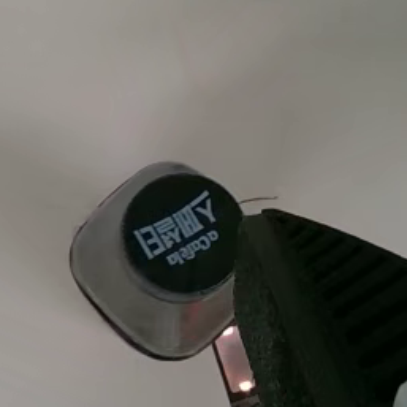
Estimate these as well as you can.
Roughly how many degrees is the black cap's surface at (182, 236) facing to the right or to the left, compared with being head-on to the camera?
right by 5 deg

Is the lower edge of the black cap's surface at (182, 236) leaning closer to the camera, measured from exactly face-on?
yes

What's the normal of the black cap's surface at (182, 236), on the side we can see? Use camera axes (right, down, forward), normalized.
x=0.12, y=-0.23, z=-0.97

